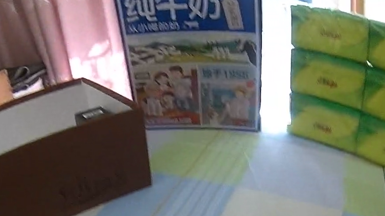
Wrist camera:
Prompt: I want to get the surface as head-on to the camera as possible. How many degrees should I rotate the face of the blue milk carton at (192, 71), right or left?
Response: Turn it 3° right.

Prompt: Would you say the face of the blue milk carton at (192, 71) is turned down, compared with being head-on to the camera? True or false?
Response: True.

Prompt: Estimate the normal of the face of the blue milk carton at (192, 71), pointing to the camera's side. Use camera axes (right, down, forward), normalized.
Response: x=-0.05, y=0.35, z=-0.94

